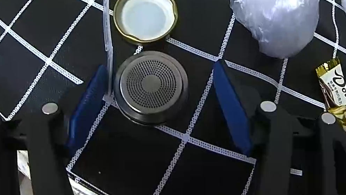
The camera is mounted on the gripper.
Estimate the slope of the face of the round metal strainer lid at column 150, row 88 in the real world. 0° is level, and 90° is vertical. 2 degrees.
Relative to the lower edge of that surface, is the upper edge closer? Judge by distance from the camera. Nope.
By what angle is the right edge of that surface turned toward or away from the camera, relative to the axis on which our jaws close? 1 degree away from the camera.
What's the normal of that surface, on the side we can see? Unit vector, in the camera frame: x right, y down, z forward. x=0.07, y=-0.14, z=-0.99
